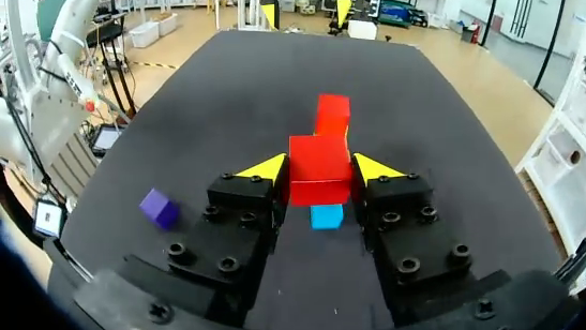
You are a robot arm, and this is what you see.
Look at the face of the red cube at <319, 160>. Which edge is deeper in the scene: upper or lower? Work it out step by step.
Normal (right, down, forward): x=-0.07, y=-0.58, z=-0.81
Result: upper

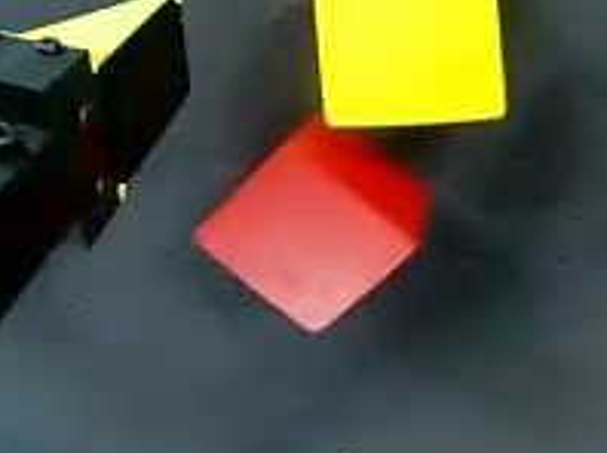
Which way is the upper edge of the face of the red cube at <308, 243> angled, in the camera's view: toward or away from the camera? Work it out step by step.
Normal (right, down, forward): x=-0.25, y=0.37, z=-0.89
Result: toward

